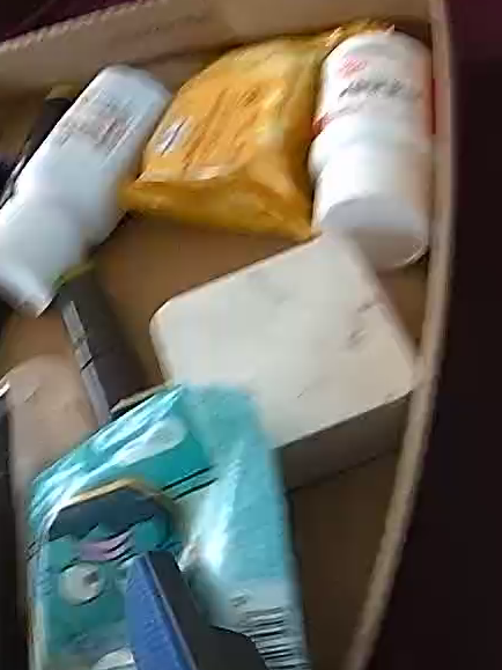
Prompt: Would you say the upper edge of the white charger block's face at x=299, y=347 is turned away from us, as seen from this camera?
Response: Yes.

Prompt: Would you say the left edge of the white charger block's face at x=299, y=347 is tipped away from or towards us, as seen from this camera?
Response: Away.

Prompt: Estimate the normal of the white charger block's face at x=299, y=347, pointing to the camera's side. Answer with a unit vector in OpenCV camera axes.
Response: (-0.20, -0.51, -0.84)

